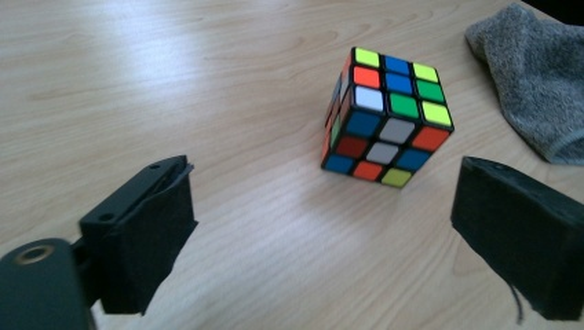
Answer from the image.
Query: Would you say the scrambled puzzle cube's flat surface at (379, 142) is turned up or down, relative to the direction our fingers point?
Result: down
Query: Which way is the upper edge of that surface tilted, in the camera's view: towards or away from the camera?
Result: towards
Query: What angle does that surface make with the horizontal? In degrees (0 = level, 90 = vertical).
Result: 90 degrees
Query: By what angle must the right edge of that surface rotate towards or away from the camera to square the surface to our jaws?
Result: turn it 8 degrees away from the camera
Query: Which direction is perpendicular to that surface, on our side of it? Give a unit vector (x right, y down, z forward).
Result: x=-0.15, y=0.78, z=-0.61
